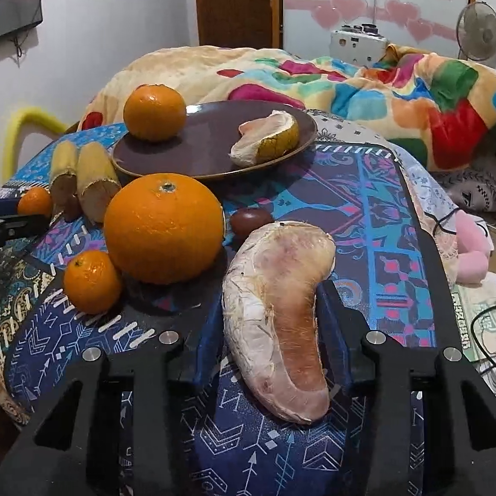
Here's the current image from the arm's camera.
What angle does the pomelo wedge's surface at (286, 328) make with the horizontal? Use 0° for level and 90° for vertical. 18°
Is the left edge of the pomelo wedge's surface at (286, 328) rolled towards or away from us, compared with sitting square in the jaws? towards
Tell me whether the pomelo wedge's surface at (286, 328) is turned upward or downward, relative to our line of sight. up
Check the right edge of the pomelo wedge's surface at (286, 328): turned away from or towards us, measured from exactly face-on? away
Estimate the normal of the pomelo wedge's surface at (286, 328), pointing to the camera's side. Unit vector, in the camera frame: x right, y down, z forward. (0.20, -0.50, -0.84)
